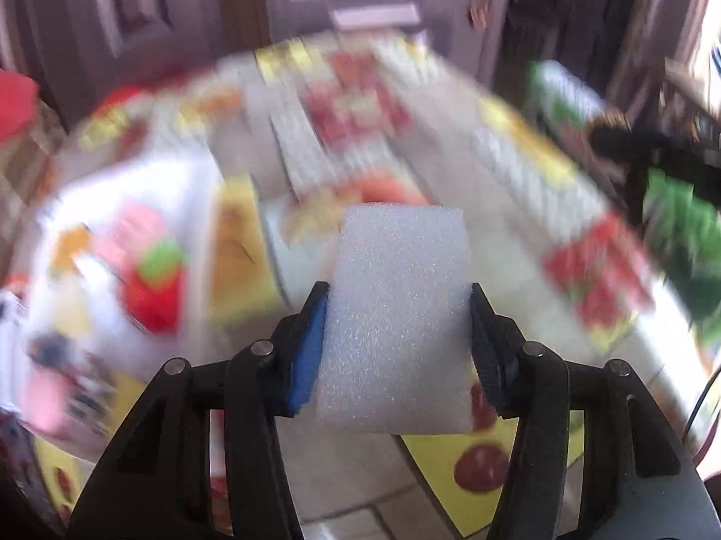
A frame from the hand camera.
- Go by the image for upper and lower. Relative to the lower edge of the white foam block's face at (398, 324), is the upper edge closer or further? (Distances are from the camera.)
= further
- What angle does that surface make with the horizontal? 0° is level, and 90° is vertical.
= 7 deg
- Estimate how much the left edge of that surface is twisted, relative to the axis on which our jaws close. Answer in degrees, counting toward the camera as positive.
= 4
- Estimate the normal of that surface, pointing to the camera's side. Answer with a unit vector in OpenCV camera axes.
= (-0.02, -0.39, -0.92)
